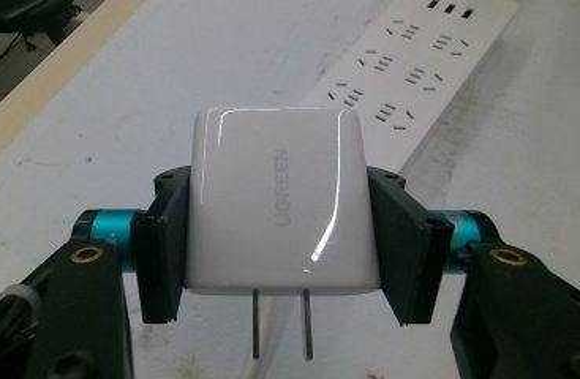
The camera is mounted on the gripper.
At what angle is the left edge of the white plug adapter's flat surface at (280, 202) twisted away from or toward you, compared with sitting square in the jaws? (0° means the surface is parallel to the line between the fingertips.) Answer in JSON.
{"direction": "away", "degrees": 4}

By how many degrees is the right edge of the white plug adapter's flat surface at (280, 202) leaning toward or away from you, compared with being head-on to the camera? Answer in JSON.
{"direction": "away", "degrees": 2}

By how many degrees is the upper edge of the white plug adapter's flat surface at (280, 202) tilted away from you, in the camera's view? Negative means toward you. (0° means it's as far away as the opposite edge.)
19

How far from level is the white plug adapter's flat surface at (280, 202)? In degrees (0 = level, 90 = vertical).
11 deg

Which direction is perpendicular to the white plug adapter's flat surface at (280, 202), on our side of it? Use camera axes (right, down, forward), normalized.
x=0.06, y=-0.36, z=-0.93

